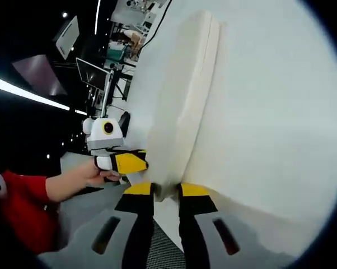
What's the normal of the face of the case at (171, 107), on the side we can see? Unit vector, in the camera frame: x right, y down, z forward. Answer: x=-0.81, y=-0.10, z=-0.57
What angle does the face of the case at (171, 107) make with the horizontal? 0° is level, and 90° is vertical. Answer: 4°
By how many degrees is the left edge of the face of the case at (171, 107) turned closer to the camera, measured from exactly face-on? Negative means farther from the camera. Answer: -55
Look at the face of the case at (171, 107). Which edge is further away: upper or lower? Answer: upper
